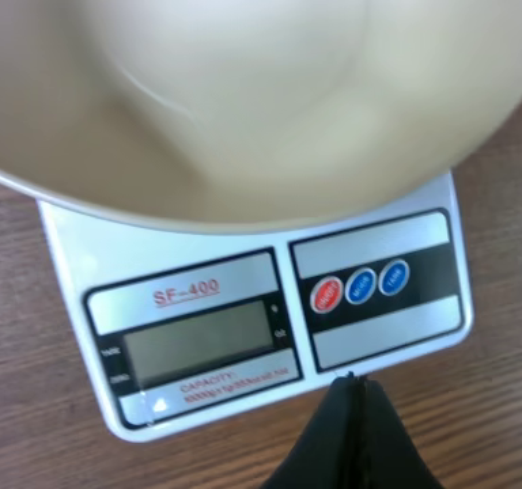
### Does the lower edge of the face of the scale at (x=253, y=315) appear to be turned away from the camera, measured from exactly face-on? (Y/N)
Y

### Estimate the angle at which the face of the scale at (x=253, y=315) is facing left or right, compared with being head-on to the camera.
3° right

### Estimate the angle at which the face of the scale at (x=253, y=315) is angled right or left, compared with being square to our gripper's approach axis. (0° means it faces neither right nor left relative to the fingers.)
17° right

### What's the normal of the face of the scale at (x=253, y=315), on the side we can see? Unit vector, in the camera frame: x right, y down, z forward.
x=0.05, y=0.12, z=-0.99

